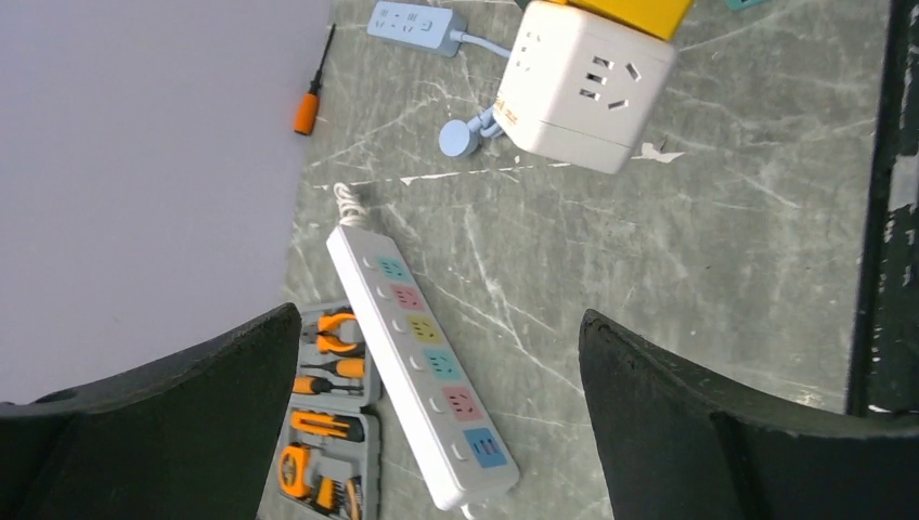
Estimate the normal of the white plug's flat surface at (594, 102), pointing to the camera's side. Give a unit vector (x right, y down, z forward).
(0.19, 0.52, -0.83)
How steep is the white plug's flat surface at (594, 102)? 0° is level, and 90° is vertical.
68°
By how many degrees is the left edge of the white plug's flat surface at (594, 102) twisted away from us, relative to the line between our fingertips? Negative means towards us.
-12
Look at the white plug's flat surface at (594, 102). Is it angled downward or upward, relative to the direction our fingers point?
upward
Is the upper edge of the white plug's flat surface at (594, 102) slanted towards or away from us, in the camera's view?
towards us
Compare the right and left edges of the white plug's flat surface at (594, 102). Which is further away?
the right edge
